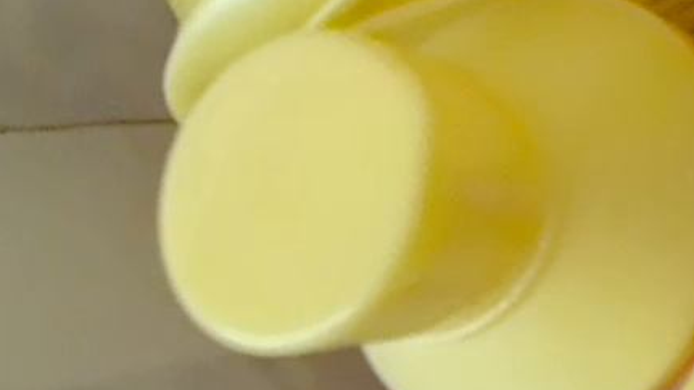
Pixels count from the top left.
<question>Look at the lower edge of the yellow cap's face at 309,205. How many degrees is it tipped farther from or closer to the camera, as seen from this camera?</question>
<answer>closer by 5°</answer>
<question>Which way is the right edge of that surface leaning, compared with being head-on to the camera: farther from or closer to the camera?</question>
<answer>closer</answer>
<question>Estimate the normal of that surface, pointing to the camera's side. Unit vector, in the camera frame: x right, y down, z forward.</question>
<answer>[-0.61, -0.07, -0.79]</answer>
